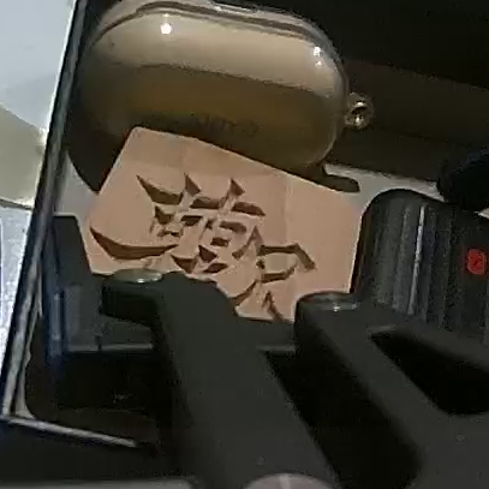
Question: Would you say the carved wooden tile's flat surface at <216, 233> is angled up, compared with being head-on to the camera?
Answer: yes

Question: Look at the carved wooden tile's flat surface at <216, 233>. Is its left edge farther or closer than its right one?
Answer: closer

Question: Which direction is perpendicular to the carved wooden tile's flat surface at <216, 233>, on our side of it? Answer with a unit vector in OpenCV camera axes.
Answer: [0.31, -0.64, -0.70]

